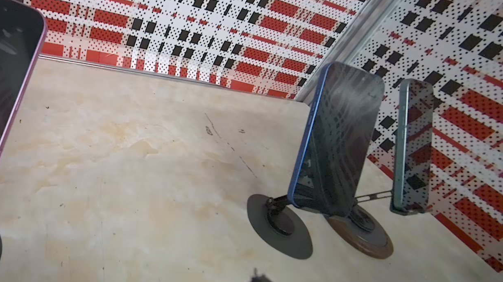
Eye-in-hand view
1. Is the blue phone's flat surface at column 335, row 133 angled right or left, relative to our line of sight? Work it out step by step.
Normal (right, down, forward): [0.56, 0.09, -0.82]
Result: Right
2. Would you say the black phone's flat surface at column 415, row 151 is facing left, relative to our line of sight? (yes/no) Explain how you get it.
Normal (right, down, forward): [0.77, 0.03, -0.64]
Result: No
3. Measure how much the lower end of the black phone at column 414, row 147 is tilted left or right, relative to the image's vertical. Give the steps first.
Ends: lower column 410, row 215; upper column 417, row 78
Result: Left by 3°
